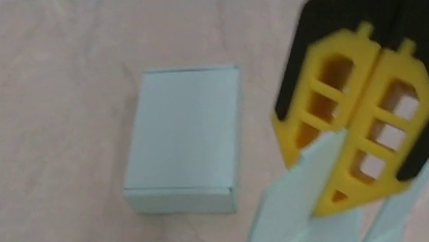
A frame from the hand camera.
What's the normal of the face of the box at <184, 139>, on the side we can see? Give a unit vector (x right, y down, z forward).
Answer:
[-0.12, -0.63, -0.77]
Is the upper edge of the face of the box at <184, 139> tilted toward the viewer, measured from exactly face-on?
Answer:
nope
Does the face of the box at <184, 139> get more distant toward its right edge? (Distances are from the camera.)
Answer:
nope
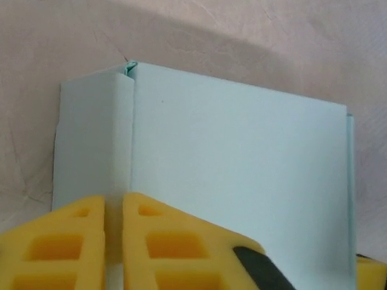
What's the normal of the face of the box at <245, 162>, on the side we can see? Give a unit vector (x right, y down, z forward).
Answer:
[0.72, 0.06, -0.69]
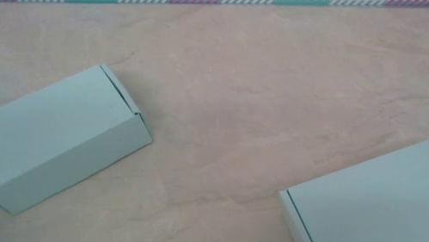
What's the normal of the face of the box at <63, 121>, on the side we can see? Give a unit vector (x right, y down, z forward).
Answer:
[-0.16, -0.65, -0.74]
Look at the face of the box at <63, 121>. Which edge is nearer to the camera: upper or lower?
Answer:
lower
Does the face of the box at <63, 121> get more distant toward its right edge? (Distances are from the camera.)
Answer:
nope
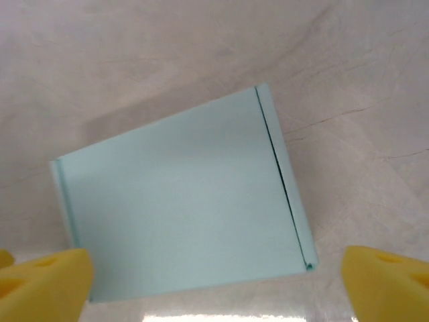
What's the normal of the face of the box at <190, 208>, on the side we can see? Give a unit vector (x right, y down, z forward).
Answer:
[-0.27, 0.00, -0.96]
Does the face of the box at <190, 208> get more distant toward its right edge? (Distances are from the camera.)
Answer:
nope
